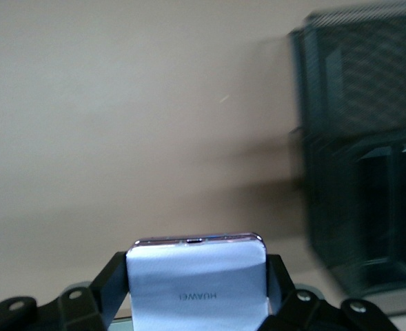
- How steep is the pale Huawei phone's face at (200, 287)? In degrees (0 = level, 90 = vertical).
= 6 degrees.
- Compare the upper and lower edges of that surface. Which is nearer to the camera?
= Upper.
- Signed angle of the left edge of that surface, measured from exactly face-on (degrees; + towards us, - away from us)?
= -3
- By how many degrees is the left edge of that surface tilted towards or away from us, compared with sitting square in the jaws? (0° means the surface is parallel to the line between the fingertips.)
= 0 degrees.
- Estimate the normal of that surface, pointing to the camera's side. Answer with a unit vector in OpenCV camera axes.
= (-0.05, 0.10, -0.99)
